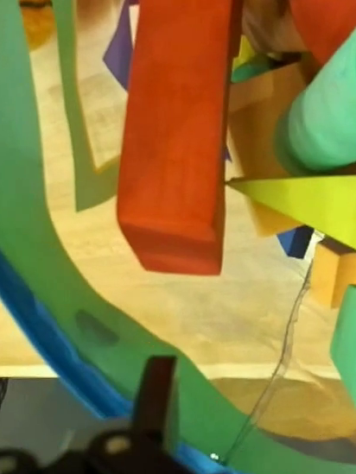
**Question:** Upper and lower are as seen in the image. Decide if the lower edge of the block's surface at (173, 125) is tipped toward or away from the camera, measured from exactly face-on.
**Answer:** toward the camera

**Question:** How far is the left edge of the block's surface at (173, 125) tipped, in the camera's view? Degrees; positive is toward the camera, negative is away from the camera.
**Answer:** -6

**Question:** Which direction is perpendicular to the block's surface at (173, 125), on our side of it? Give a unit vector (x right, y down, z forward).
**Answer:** [-0.09, -0.30, -0.95]

